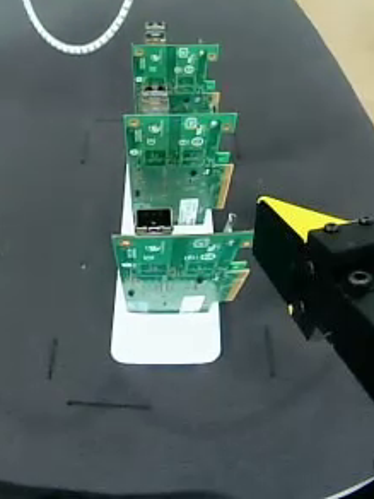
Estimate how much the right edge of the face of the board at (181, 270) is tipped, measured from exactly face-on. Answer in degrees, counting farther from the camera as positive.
6
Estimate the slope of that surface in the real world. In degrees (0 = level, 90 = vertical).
89 deg
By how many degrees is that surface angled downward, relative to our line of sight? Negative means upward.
66
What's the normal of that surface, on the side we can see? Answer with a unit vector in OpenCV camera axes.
(0.05, 0.89, -0.45)
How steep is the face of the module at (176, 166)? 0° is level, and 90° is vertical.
88 deg
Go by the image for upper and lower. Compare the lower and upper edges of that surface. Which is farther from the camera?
lower
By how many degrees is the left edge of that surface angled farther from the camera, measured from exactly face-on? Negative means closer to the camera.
-3
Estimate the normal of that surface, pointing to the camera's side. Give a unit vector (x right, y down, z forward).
(0.05, 0.88, -0.47)
